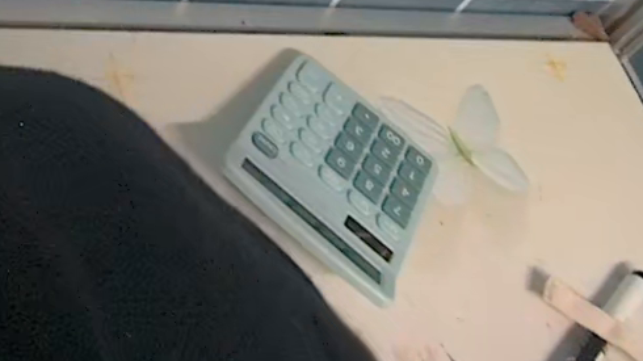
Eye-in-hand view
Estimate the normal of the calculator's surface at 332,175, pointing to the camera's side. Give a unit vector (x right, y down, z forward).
x=0.54, y=-0.52, z=-0.66
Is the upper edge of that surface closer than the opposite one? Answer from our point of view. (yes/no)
No.
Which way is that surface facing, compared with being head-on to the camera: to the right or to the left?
Right.
